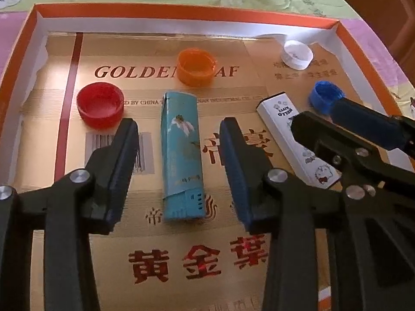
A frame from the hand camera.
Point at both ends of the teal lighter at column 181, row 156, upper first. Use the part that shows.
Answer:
column 179, row 91 and column 183, row 220
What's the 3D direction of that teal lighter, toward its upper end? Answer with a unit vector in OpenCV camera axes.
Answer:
[-0.08, -0.92, 0.38]
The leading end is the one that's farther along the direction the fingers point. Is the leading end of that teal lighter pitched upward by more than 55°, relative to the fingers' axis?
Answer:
No.
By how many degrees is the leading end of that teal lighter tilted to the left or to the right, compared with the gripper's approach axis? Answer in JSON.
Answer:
{"direction": "left", "degrees": 1}
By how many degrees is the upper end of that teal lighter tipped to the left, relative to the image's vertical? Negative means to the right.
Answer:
1
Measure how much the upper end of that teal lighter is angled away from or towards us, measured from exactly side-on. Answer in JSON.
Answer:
{"direction": "away", "degrees": 24}
